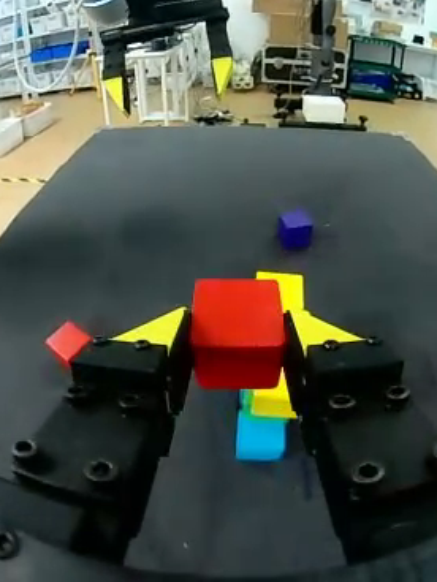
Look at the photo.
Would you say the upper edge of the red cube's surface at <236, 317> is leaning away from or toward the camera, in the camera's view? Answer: away
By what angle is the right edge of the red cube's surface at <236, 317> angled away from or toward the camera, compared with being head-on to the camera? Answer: away by 2 degrees
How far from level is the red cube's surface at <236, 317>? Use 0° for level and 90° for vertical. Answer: 6 degrees
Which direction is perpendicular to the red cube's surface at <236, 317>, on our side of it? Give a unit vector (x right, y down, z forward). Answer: [0.00, -0.73, -0.68]
